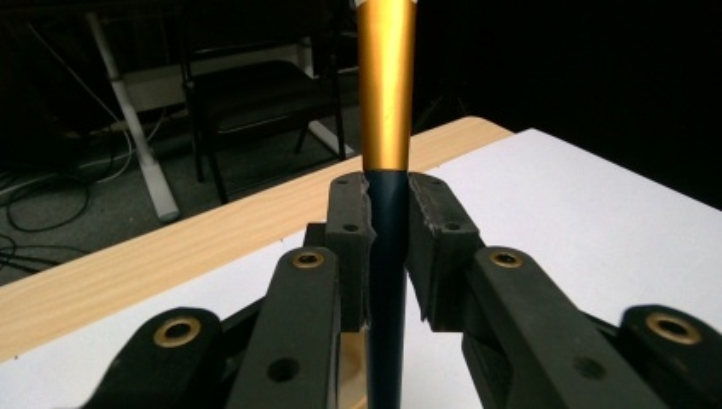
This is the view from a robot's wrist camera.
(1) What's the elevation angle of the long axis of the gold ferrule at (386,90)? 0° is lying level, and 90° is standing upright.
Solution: 55 degrees.
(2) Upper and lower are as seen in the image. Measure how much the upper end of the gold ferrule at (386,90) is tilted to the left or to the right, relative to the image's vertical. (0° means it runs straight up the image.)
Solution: Right by 1 degree.
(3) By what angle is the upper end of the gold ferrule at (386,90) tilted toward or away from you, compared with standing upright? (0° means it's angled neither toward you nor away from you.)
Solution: Away by 34 degrees.
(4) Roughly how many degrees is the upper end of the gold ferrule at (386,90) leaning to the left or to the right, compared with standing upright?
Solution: Left by 4 degrees.
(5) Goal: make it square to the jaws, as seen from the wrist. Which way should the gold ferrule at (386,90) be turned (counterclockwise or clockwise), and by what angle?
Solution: Turn it CCW by 1 degree.
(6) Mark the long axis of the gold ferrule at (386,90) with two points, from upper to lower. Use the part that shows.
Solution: (388,0) and (384,169)
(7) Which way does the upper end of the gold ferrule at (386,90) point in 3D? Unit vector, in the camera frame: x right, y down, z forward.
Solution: x=0.02, y=-1.00, z=-0.09
